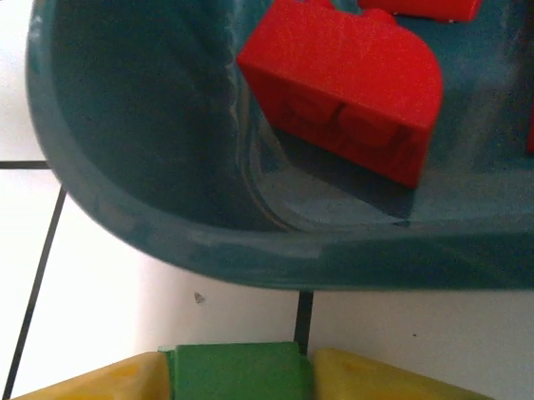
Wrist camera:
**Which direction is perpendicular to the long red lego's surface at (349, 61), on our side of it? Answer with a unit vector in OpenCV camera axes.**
[-0.27, -0.30, -0.91]

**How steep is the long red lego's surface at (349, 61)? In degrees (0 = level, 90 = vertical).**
2°

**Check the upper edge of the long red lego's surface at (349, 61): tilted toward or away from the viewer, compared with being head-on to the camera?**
Away

